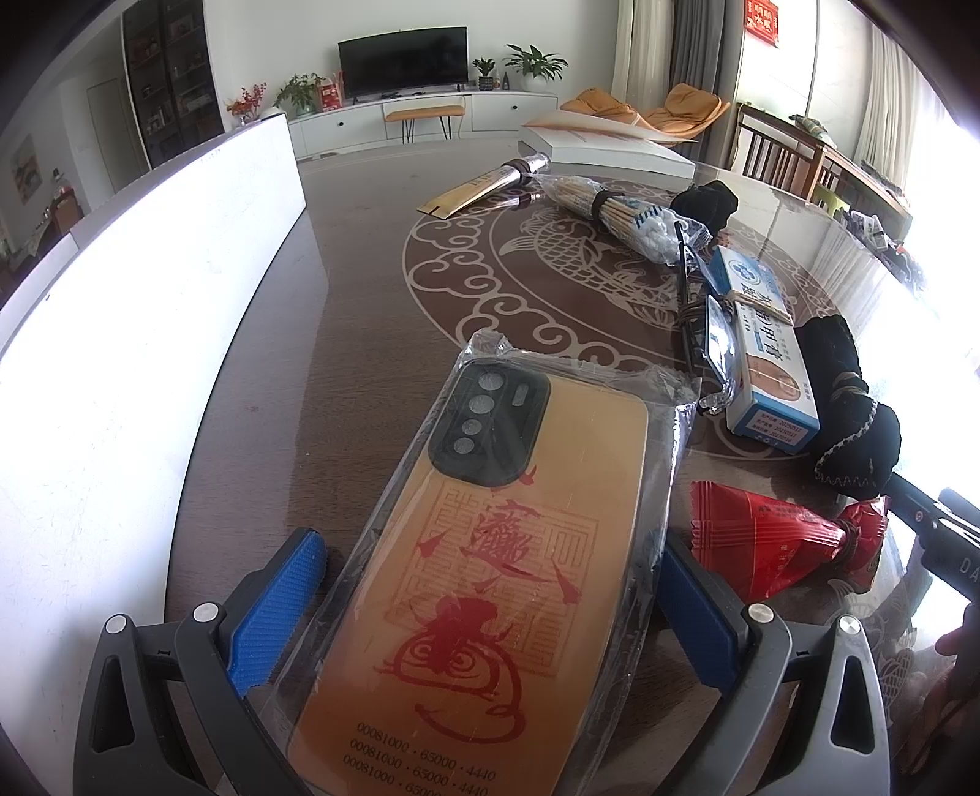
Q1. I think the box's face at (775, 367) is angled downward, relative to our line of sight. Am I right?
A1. No

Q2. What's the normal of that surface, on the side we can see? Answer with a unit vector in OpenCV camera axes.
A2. [0.01, -0.62, -0.78]

